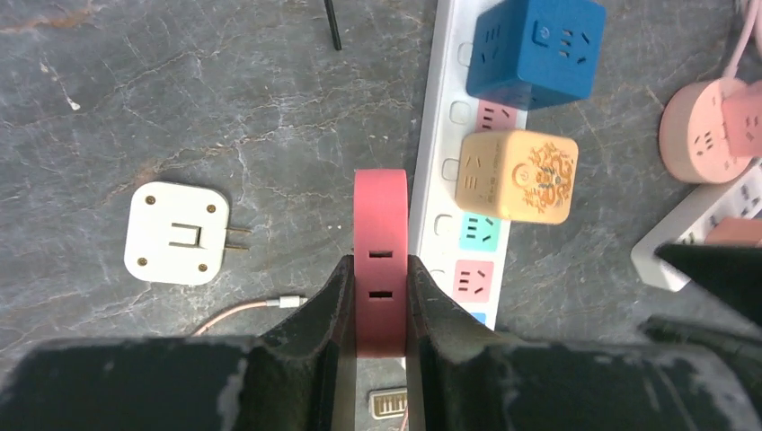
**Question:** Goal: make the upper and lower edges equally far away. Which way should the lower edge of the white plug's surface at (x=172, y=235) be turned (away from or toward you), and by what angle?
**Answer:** turn it toward me by 9°

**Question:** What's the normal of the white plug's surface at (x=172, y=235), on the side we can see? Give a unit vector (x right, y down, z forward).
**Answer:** x=0.30, y=0.11, z=-0.95

